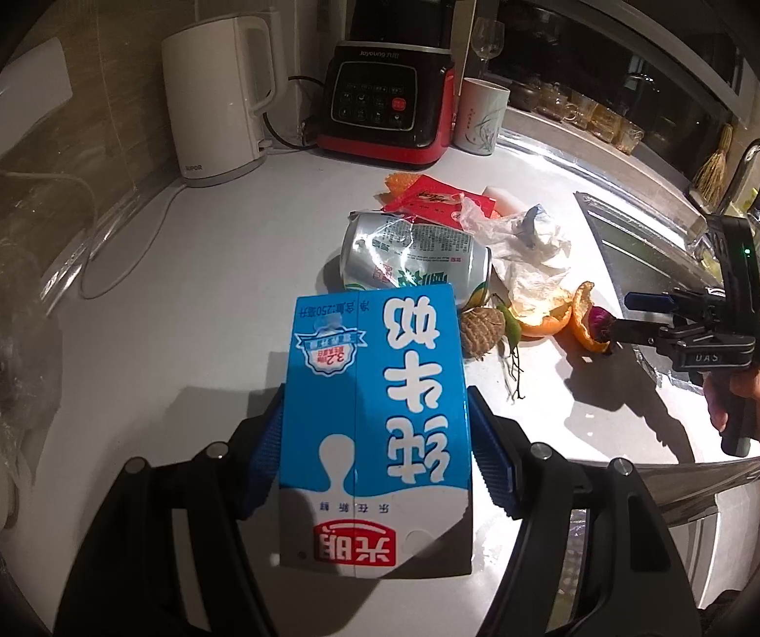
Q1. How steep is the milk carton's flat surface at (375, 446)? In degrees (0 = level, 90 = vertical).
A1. 15°

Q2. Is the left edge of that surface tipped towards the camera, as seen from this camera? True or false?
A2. False

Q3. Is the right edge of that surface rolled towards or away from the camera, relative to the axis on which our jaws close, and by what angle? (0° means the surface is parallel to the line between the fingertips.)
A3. 11° towards the camera

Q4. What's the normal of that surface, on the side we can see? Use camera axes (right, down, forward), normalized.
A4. x=-0.17, y=-0.48, z=-0.86

